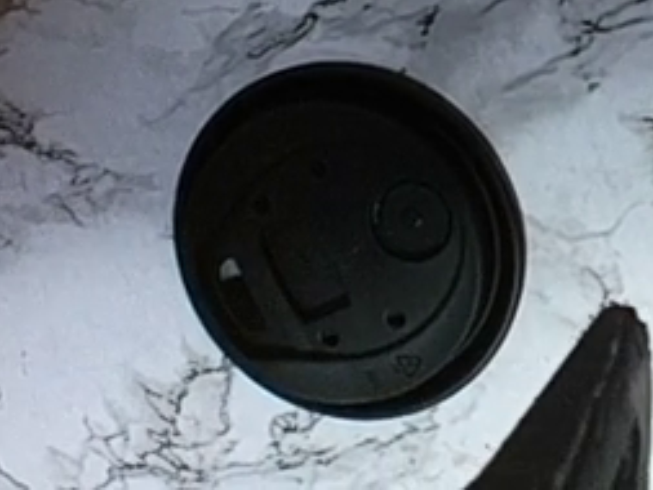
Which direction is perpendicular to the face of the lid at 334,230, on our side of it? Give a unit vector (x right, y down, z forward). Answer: [-0.24, 0.17, -0.96]
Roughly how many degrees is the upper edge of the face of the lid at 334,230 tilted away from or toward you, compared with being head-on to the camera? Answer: 9° toward.
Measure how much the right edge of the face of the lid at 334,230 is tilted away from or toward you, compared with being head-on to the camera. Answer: 14° toward.
